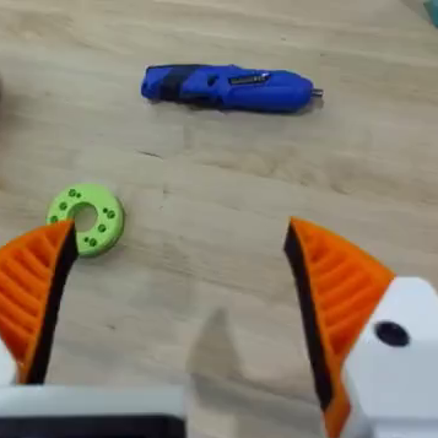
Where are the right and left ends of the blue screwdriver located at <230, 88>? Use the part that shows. <322, 97> and <141, 80>
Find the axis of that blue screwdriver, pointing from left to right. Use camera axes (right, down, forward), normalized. (0.98, 0.17, -0.14)
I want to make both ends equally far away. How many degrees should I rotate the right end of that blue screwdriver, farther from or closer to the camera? Turn it farther from the camera by 9 deg.
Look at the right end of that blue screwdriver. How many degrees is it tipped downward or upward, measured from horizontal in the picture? Down by 5 deg.
